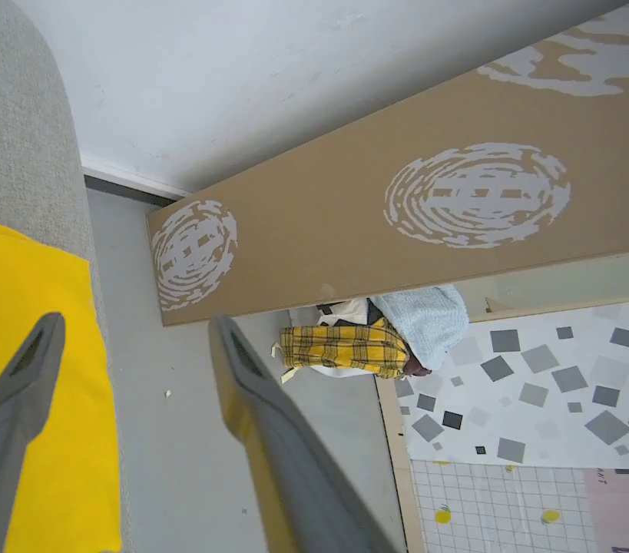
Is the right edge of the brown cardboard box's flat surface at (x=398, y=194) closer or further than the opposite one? closer
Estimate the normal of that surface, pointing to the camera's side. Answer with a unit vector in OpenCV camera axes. (-0.39, 0.00, -0.92)
